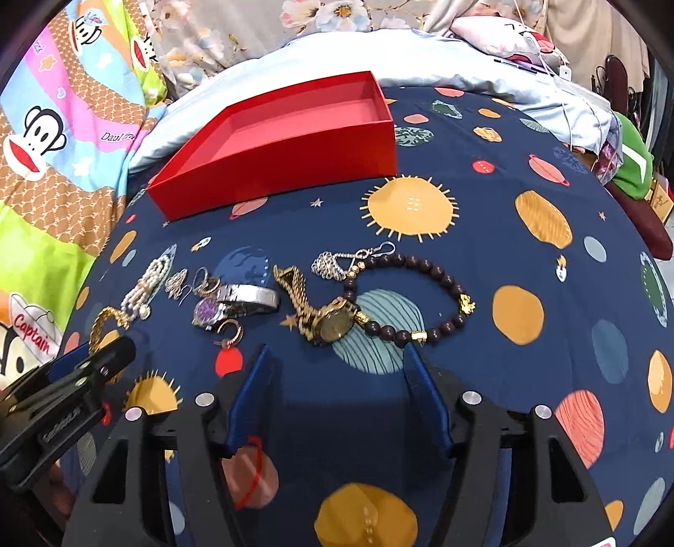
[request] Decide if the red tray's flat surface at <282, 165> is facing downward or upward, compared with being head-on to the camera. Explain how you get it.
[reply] Normal (right, down, forward): x=-0.03, y=0.83, z=-0.56
Result: Downward.
